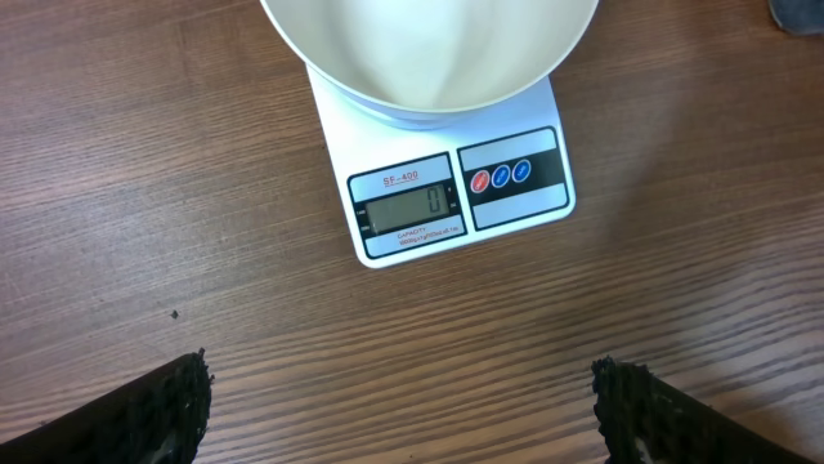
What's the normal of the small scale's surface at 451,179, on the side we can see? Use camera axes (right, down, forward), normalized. (0.11, 0.09, -0.99)
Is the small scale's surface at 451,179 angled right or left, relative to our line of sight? right
